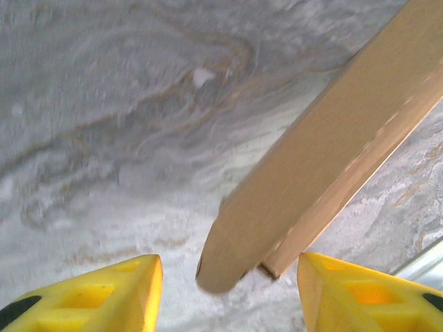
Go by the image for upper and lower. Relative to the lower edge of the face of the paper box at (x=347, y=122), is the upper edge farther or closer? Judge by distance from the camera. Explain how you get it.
Normal (right, down, forward): x=-0.50, y=-0.41, z=-0.76
Result: farther
